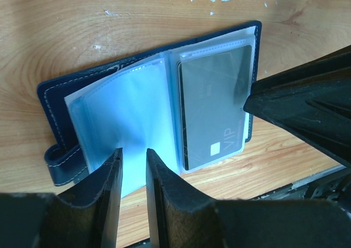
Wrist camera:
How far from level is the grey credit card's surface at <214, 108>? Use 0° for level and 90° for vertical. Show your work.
Normal (right, down, forward): x=0.49, y=0.41, z=-0.77
Up: x=0.55, y=0.42, z=-0.73
Result: 4°
